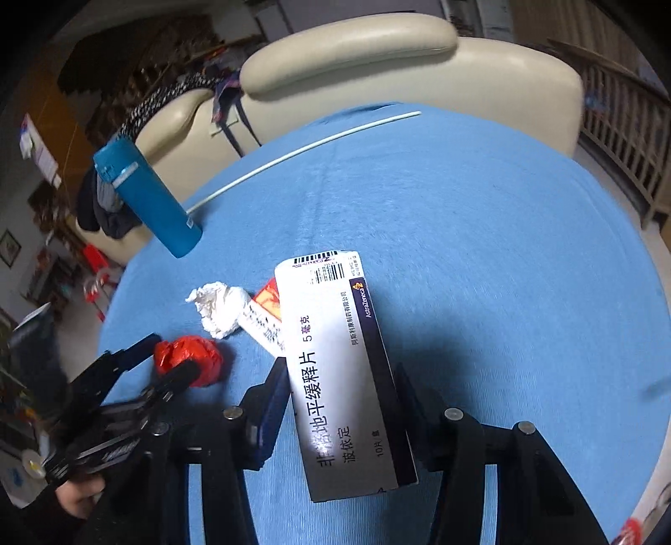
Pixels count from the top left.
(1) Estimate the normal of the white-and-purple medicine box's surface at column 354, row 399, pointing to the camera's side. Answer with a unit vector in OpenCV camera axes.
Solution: [-0.16, -0.58, -0.80]
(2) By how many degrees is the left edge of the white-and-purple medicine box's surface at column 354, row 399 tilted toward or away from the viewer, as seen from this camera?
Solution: Away by 5°.
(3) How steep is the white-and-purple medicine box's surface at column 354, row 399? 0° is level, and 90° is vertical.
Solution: 8°.
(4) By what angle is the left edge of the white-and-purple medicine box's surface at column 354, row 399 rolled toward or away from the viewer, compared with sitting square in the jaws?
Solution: Away by 9°.
